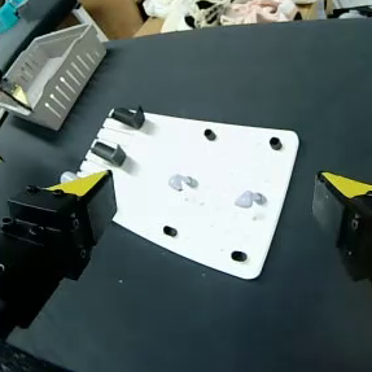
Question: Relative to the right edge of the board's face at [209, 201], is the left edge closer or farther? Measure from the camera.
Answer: farther

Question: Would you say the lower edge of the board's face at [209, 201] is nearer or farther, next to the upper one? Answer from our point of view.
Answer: nearer

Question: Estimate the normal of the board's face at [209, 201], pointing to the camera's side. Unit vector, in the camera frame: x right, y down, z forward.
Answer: [-0.47, -0.32, -0.82]

